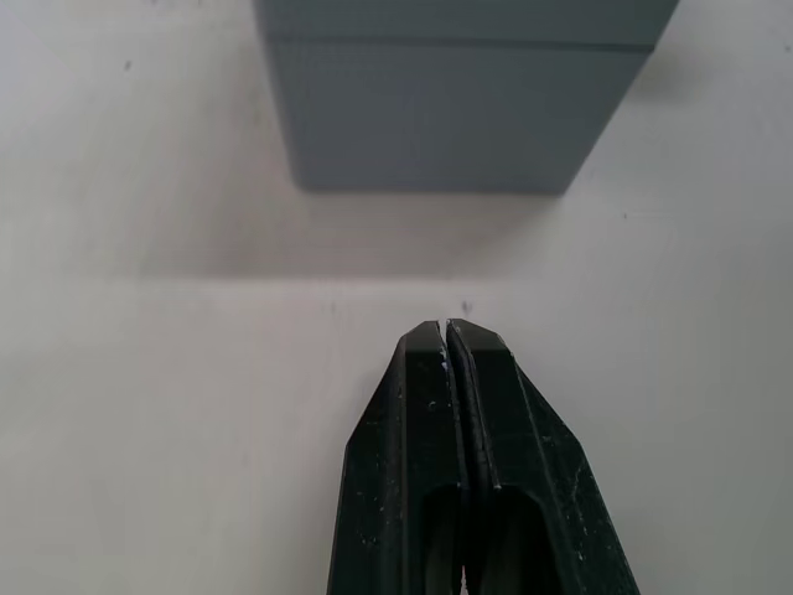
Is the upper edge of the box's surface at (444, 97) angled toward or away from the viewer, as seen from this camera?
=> Toward.
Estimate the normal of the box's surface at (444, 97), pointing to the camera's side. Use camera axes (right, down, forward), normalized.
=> (0.03, 0.91, -0.42)
